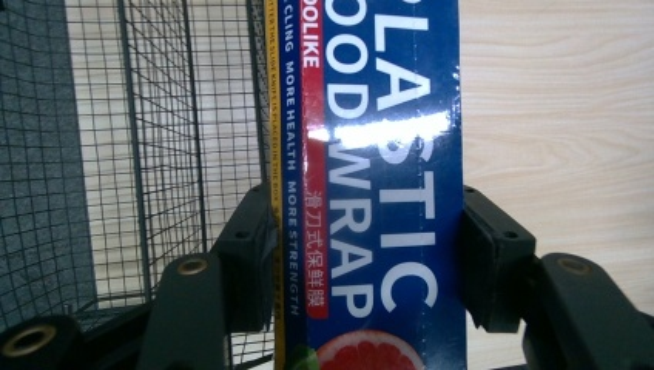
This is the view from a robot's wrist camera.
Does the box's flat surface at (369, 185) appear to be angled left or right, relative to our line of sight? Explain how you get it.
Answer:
Normal (right, down, forward): [0.21, -0.05, -0.98]
Result: right
